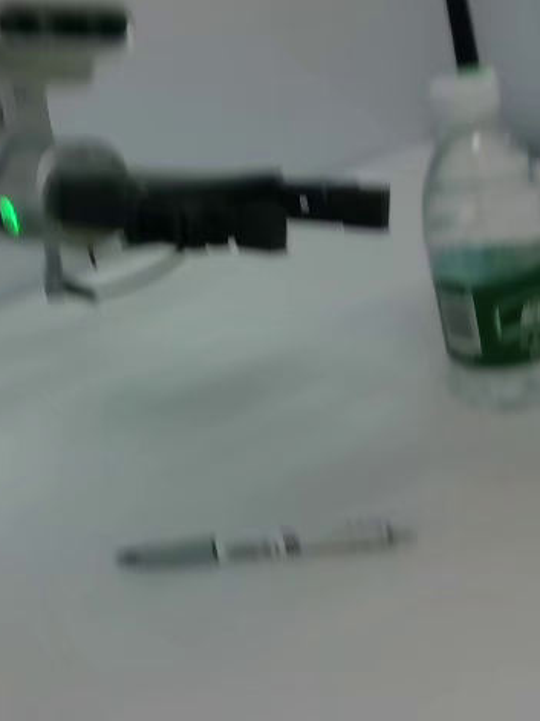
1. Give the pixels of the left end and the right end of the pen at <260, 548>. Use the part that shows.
<118, 560> and <409, 536>
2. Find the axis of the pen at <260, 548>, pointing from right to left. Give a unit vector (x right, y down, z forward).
(-0.98, 0.15, 0.16)
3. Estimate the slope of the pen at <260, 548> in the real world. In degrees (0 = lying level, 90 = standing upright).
1 degree.
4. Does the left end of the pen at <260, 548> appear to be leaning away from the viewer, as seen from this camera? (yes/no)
Yes.
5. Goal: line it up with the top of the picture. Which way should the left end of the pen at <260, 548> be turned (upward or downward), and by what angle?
Turn it upward by 5 degrees.
